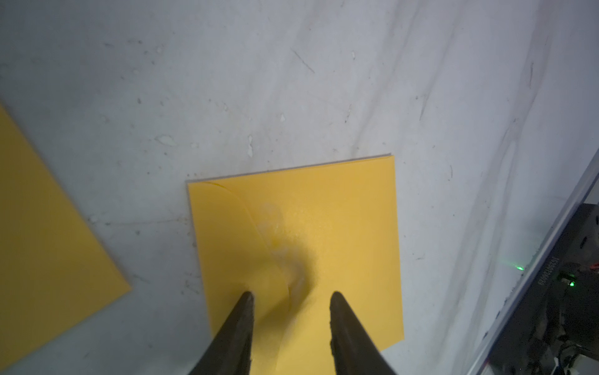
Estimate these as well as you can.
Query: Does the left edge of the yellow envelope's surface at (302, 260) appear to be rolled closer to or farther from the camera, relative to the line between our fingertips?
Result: Closer.
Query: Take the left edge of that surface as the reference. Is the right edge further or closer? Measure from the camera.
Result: Further.
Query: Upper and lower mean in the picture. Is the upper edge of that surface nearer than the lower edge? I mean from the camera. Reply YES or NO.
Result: YES
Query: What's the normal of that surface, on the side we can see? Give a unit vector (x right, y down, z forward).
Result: (0.39, 0.07, -0.92)
